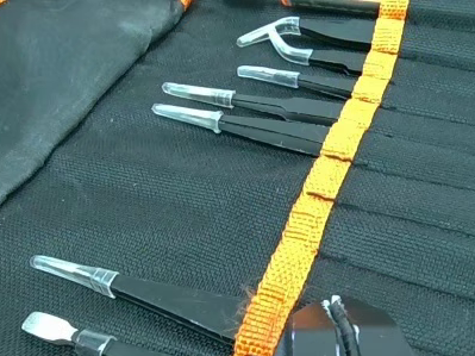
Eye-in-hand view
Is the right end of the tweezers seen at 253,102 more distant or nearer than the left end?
Nearer

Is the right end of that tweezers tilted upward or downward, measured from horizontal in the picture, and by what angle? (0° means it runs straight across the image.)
9° downward

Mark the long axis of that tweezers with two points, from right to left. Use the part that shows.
340,116 and 162,88

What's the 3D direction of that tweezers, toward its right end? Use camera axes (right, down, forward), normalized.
(0.90, 0.18, -0.41)

